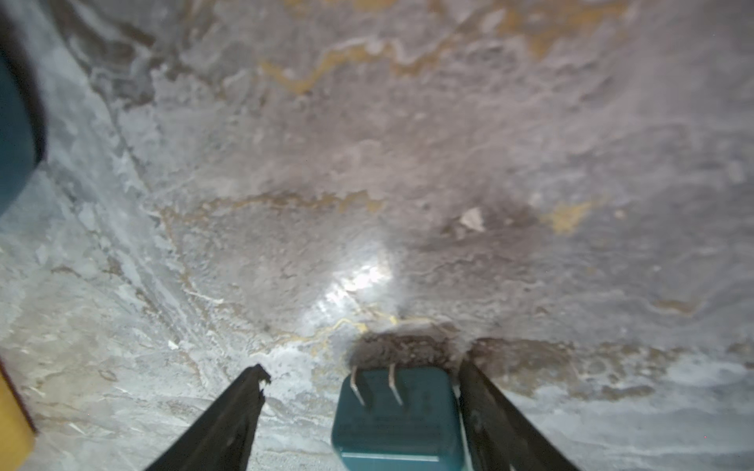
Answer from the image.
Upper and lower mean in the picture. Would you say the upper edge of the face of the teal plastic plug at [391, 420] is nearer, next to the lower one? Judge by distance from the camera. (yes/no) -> No.
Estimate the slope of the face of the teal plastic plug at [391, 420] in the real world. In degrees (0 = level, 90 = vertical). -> 73°.
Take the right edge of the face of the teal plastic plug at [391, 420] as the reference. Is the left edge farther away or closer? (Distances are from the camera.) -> Farther away.
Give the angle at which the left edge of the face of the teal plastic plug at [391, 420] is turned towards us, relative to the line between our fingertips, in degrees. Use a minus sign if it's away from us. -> -18
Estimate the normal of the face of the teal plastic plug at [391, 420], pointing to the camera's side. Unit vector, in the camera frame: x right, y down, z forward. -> [-0.28, -0.68, -0.68]
